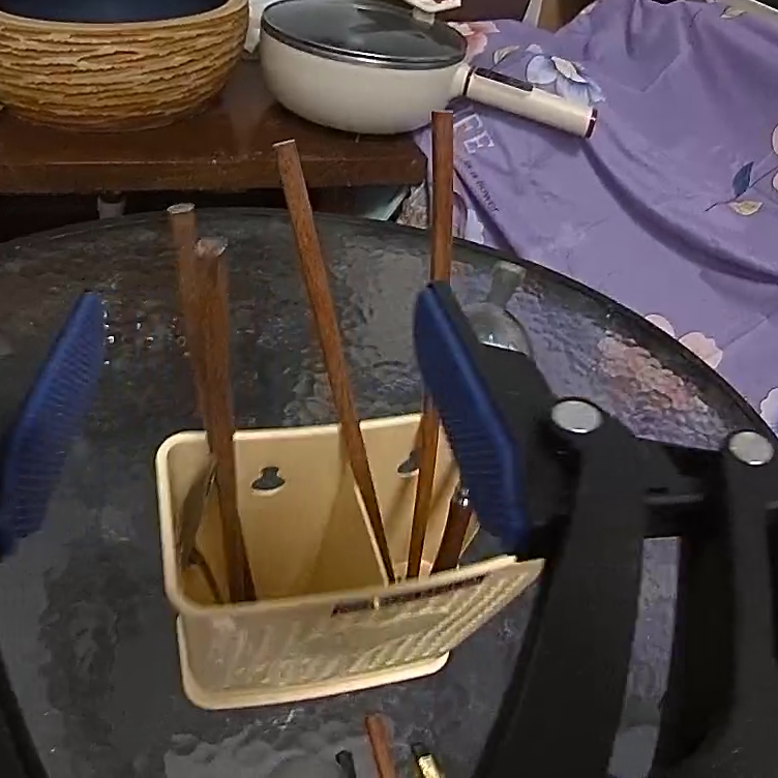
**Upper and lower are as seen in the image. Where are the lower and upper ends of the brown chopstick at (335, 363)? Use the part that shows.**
(387, 582) and (281, 141)

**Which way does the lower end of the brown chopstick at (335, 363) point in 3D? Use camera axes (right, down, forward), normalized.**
(0.19, 0.86, 0.47)

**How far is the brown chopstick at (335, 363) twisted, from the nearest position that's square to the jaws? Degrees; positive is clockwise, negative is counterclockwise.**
-15

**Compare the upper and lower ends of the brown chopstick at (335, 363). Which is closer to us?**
Upper

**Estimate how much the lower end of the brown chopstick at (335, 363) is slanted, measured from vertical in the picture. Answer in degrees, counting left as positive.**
-14

